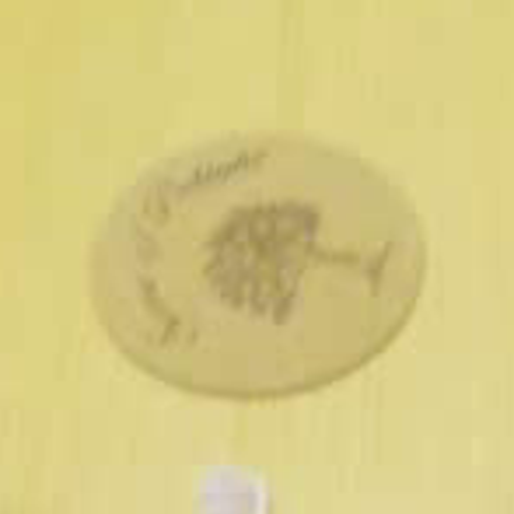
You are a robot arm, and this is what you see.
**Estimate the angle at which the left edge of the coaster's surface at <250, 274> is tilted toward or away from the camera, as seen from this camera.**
Away by 4 degrees

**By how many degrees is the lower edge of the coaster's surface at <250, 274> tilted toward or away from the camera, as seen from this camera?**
Toward by 32 degrees

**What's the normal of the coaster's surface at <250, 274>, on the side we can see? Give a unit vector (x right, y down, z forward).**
[-0.06, -0.54, -0.84]

